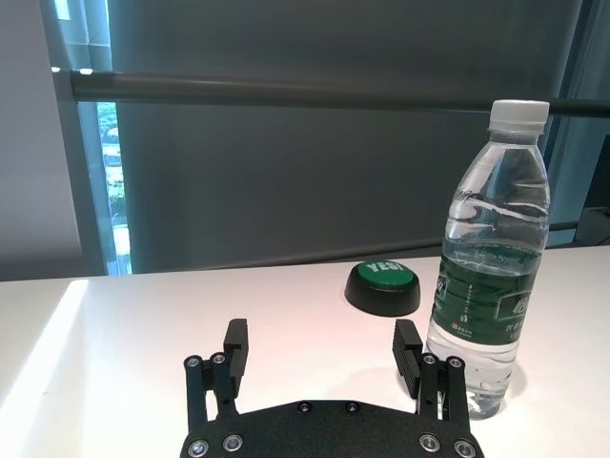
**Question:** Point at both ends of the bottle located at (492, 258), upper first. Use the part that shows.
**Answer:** (517, 100) and (466, 415)

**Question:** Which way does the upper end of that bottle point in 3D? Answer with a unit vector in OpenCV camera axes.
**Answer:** x=0.05, y=-0.98, z=-0.21

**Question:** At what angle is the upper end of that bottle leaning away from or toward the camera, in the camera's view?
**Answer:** 16° toward

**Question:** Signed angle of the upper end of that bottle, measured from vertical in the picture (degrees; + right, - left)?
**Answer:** 9

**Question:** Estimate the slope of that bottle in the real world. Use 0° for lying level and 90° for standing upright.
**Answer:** 82°

